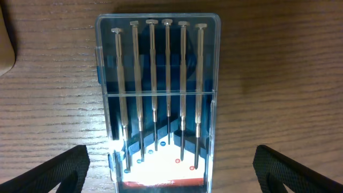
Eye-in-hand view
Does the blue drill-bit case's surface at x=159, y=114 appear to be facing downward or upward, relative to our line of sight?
Down

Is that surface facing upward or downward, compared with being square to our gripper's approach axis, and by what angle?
7 degrees up

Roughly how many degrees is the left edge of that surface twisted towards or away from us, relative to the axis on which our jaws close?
4 degrees towards

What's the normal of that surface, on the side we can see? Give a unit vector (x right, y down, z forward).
[0.07, 0.30, -0.95]

